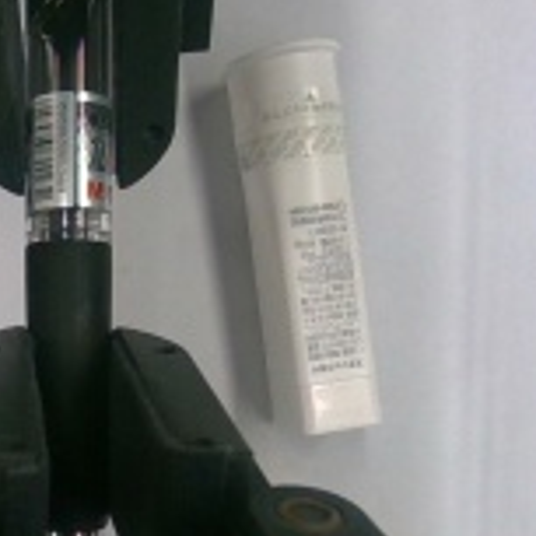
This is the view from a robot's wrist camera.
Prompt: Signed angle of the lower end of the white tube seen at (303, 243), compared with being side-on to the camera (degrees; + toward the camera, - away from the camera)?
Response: -1

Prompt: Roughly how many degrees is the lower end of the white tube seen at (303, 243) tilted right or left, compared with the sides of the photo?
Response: Right by 8 deg.

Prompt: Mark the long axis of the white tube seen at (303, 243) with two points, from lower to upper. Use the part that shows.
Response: (329, 432) and (275, 49)

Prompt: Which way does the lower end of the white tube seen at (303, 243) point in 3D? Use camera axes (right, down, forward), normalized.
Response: [0.15, 0.99, 0.03]

